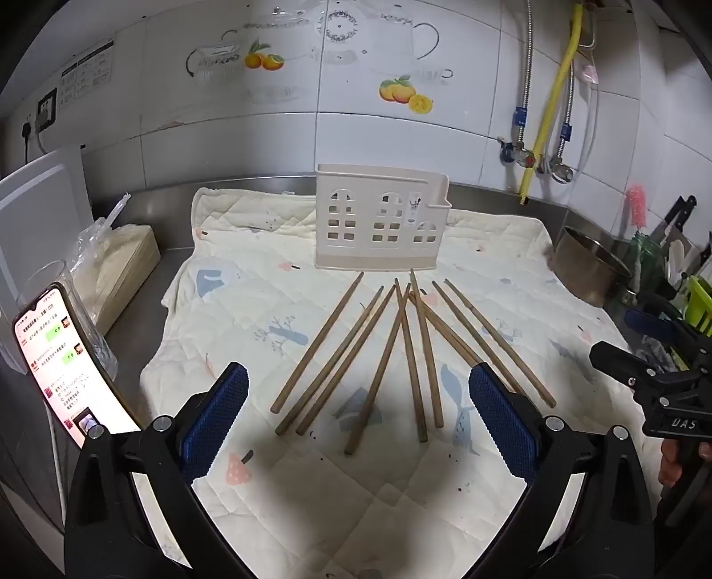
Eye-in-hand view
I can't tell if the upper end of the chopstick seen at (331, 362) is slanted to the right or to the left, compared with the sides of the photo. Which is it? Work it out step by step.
Ends: upper (384, 287); lower (278, 435)
Result: right
